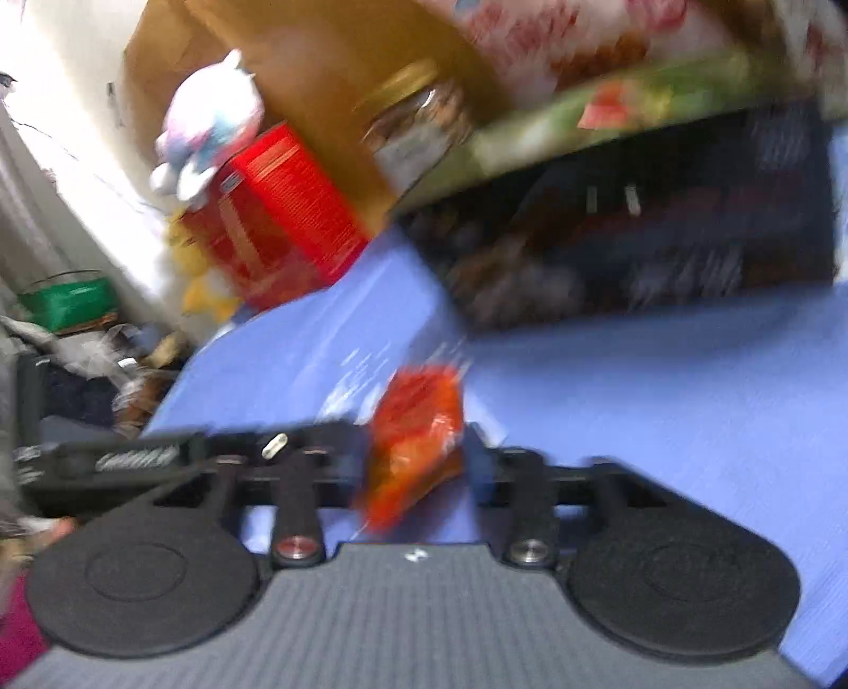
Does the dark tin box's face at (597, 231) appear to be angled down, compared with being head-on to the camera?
Yes.
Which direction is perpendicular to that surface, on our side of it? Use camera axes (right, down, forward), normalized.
(-0.43, 0.72, -0.55)
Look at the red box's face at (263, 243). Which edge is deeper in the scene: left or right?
Left.
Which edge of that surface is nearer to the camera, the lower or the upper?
Upper.
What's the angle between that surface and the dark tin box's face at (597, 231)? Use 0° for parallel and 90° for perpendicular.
6 deg.
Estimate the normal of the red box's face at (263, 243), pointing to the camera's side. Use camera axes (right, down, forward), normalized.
(-0.33, 0.73, -0.60)
